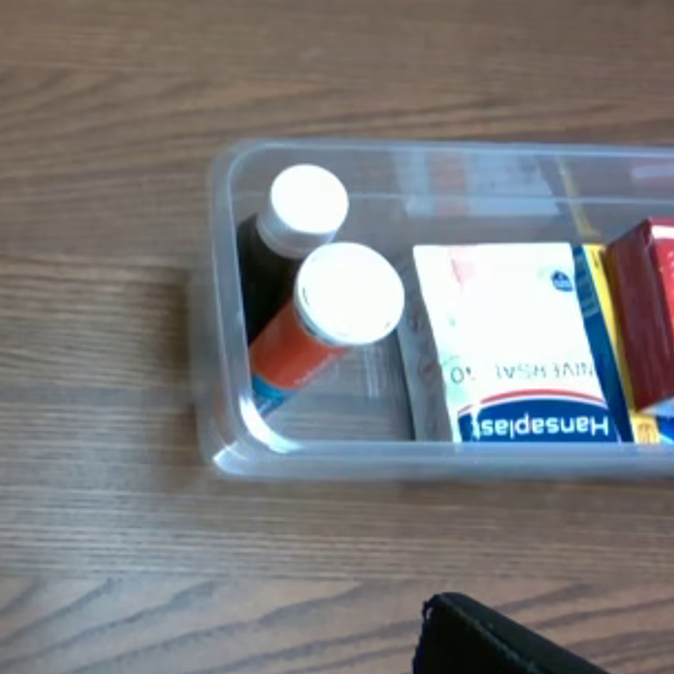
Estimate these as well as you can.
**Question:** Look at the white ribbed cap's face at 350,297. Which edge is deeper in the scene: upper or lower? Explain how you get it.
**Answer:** Normal (right, down, forward): (0.31, -0.32, -0.89)
Result: Upper

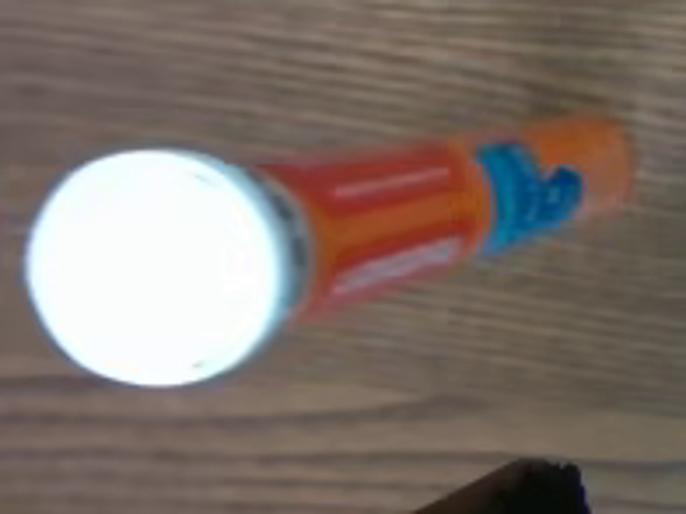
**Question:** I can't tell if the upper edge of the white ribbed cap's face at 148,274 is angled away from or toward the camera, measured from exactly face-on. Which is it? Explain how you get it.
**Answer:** Normal (right, down, forward): (-0.53, 0.18, -0.83)
Result: Toward

